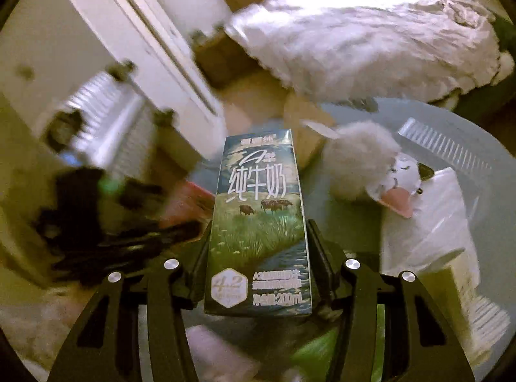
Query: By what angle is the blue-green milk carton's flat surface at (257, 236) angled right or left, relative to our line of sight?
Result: 9 degrees left
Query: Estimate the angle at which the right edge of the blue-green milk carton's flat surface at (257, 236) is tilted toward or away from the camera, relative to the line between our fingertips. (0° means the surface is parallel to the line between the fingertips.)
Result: 8 degrees toward the camera
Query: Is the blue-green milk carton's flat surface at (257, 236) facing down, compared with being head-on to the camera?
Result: no
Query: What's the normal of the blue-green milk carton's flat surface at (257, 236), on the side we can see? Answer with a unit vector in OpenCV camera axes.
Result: x=-0.14, y=-0.60, z=-0.79
